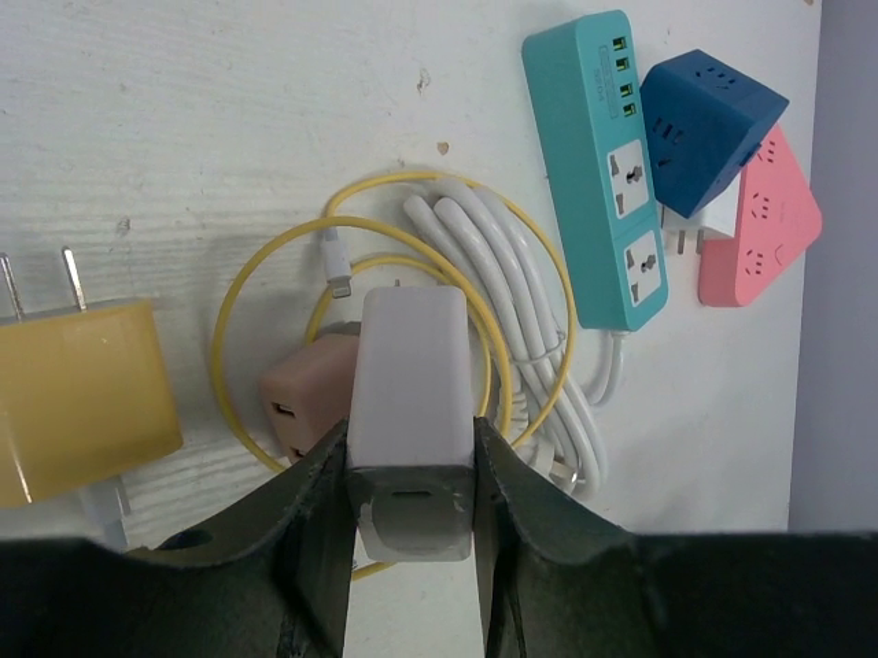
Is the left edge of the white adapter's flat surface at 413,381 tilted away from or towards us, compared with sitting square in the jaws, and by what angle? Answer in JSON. {"direction": "away", "degrees": 3}
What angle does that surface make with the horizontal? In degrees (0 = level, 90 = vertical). 60°
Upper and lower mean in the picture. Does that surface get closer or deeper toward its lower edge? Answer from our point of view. Closer
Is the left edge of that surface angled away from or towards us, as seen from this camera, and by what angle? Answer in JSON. {"direction": "away", "degrees": 6}
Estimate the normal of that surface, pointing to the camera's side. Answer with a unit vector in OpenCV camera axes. [-0.05, -0.62, -0.78]
